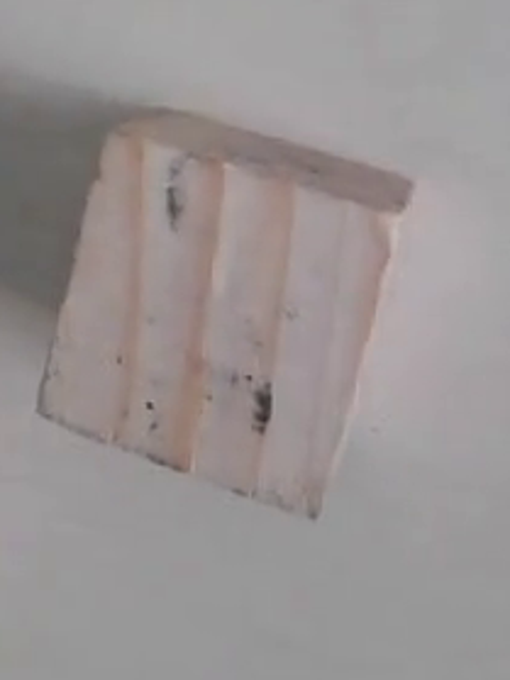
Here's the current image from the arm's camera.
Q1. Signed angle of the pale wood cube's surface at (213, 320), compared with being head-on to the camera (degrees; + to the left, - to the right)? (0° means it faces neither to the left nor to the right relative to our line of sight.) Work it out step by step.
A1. Normal (right, down, forward): [-0.20, 0.22, -0.96]
Result: 14

